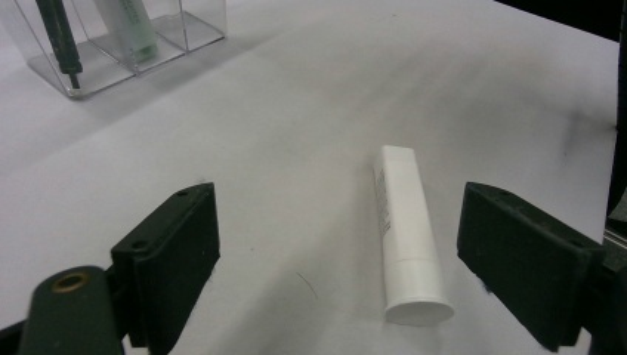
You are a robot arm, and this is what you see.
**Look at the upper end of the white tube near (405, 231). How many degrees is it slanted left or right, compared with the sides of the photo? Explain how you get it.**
Ends: upper (392, 145); lower (420, 325)
Result: Left by 9 deg.

